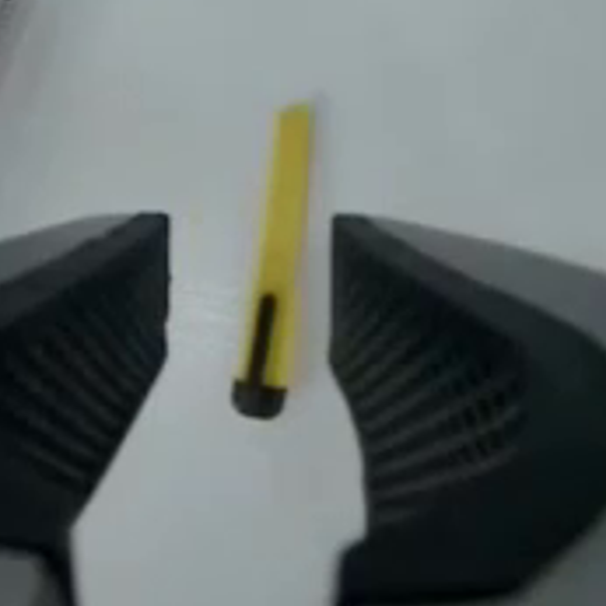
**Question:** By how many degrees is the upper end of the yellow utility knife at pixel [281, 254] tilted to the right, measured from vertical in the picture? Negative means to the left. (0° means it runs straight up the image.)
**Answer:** 6

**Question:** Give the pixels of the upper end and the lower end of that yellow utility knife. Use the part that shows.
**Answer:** [296, 102] and [261, 418]

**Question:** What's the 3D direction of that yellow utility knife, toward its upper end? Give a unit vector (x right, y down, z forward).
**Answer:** [0.10, -0.99, 0.00]

